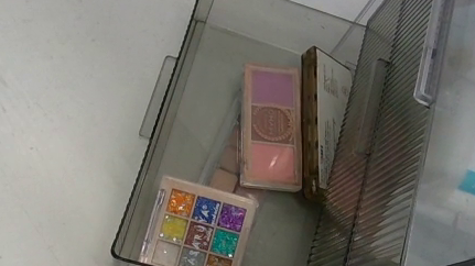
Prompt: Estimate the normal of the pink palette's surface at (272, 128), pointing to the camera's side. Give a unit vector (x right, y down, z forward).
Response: (0.20, -0.48, -0.86)

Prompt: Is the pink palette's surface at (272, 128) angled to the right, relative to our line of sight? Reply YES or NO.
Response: YES

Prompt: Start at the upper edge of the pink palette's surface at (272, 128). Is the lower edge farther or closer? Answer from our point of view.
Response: Closer

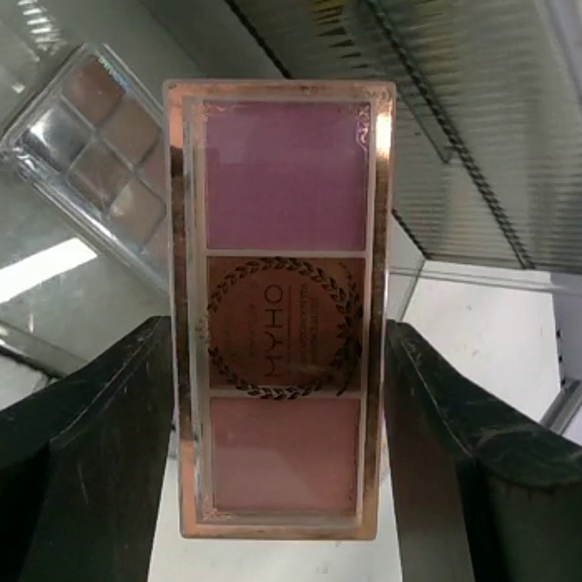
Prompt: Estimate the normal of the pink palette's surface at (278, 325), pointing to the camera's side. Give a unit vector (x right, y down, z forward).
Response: (-0.01, 0.28, -0.96)

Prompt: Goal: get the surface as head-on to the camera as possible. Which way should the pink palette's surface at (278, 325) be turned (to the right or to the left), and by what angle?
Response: Turn it 2 deg right

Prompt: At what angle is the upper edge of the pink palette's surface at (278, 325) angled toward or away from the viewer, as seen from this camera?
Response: 19 deg toward

